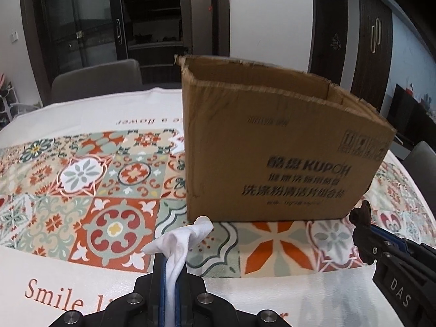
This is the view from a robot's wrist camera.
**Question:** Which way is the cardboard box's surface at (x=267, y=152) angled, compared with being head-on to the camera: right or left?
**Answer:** right

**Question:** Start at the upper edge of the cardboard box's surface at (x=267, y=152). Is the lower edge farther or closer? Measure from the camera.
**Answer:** farther

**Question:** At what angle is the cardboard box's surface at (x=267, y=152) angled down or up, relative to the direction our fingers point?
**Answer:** 35° down

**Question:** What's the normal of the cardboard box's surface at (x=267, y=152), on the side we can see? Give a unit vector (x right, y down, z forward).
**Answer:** (0.12, 0.62, -0.78)

